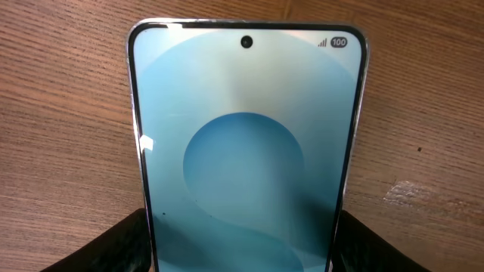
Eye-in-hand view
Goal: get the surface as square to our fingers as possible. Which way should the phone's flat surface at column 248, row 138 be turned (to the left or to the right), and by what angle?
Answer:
turn it 1° right
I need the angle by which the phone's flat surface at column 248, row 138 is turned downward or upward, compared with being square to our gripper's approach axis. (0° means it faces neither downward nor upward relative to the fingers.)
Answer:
9° up
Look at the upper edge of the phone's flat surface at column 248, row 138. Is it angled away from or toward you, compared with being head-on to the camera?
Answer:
toward
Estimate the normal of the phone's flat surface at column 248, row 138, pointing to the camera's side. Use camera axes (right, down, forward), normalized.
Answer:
[-0.01, 0.29, -0.96]
